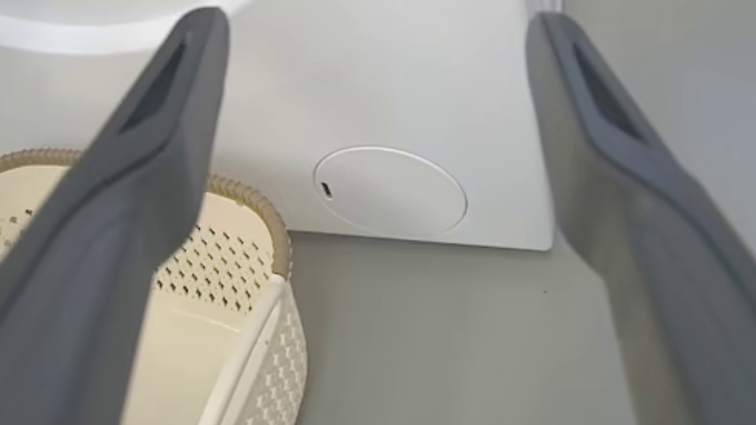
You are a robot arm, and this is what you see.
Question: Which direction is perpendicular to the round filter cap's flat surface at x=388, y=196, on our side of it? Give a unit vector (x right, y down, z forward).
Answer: x=-0.20, y=0.82, z=-0.54

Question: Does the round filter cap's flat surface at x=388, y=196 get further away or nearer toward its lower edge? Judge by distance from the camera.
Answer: further away

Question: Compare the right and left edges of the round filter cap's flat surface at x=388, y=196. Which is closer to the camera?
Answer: right

